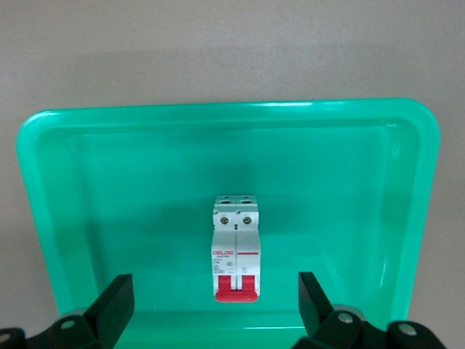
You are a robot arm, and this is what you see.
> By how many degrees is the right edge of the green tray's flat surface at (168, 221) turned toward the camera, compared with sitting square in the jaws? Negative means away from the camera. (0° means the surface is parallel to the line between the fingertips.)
2
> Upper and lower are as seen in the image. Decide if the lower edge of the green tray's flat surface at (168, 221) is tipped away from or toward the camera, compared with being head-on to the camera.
away
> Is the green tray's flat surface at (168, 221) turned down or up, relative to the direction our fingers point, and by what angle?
down by 11 degrees
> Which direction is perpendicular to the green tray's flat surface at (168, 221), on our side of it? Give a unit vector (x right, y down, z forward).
(-0.03, 0.29, -0.96)
